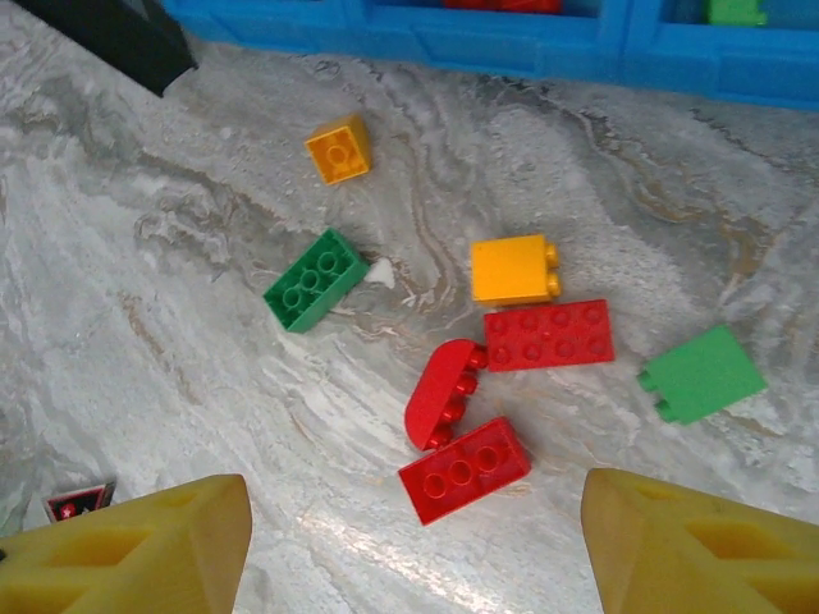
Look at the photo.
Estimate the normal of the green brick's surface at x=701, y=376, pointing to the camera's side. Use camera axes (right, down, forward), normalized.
[-0.35, -0.15, -0.92]
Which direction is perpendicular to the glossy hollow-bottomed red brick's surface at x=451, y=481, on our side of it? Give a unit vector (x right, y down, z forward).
[-0.31, -0.17, -0.93]
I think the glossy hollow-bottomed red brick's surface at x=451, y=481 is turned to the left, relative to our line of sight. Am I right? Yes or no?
Yes.
